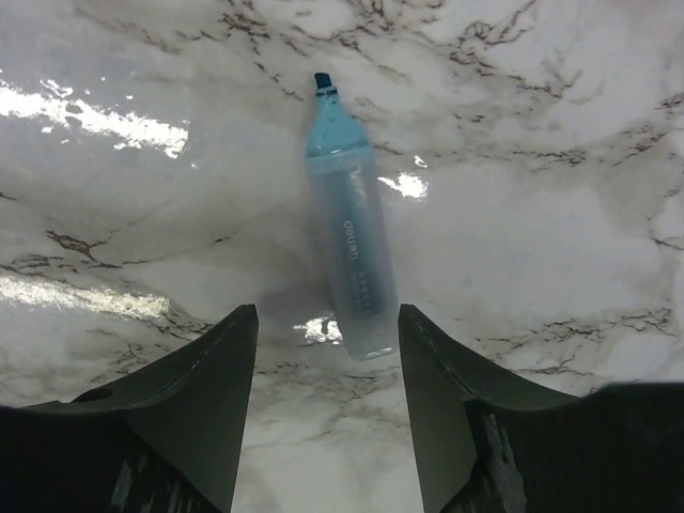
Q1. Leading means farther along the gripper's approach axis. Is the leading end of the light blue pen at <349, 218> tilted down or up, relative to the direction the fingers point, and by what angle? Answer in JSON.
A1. {"direction": "up", "degrees": 57}

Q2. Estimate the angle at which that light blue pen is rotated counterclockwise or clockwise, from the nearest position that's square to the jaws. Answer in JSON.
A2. {"direction": "counterclockwise", "degrees": 11}

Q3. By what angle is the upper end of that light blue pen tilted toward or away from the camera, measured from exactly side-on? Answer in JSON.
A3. {"direction": "toward", "degrees": 12}

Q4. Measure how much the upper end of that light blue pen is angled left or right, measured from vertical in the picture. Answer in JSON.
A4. {"direction": "left", "degrees": 10}

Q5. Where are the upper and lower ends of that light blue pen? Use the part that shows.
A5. <323, 72> and <373, 357>

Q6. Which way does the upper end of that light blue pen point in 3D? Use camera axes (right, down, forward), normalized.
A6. x=-0.17, y=-0.95, z=-0.27

